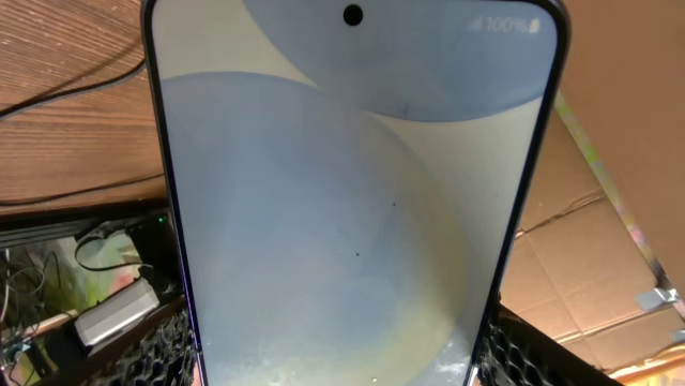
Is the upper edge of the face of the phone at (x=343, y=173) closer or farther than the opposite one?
closer
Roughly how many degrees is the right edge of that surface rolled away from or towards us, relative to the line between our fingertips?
towards us by 2 degrees
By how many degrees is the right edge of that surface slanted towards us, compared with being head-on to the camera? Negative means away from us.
3
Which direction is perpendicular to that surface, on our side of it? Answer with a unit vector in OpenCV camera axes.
[-0.04, 0.39, -0.92]
